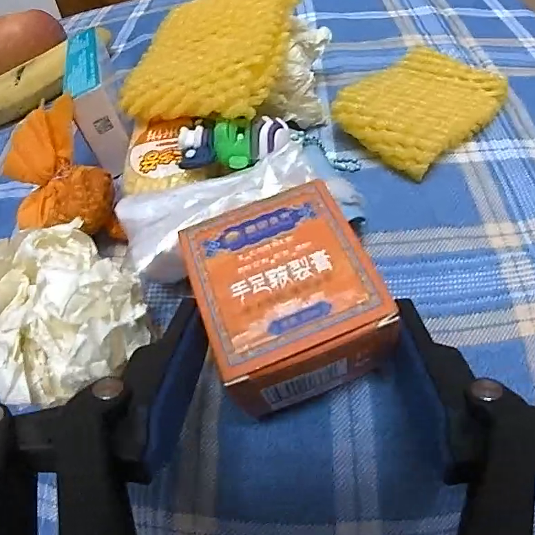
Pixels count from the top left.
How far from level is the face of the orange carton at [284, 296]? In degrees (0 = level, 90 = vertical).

2°

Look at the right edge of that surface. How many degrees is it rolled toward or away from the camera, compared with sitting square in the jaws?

5° toward

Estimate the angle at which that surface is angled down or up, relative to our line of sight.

27° up

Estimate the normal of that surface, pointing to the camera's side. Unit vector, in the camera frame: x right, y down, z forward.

(-0.14, -0.50, -0.85)

